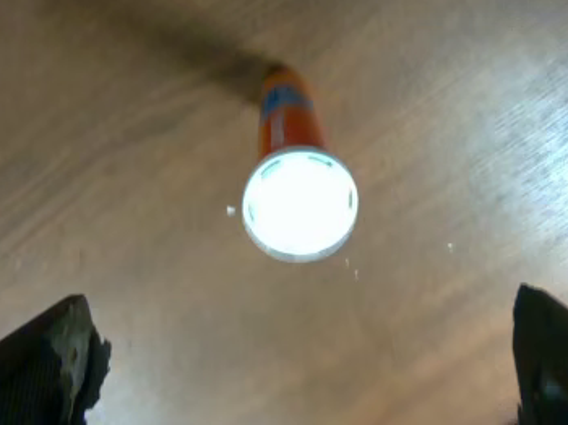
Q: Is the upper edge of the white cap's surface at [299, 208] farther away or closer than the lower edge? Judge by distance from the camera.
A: Closer.
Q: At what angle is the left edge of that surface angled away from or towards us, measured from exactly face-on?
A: Towards us by 2 degrees.
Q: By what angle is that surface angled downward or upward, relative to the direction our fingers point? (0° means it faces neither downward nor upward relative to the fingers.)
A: Upward by 7 degrees.
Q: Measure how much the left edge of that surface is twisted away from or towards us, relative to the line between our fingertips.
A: 0 degrees.
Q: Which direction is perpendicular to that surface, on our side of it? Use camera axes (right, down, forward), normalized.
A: x=0.00, y=0.44, z=-0.90
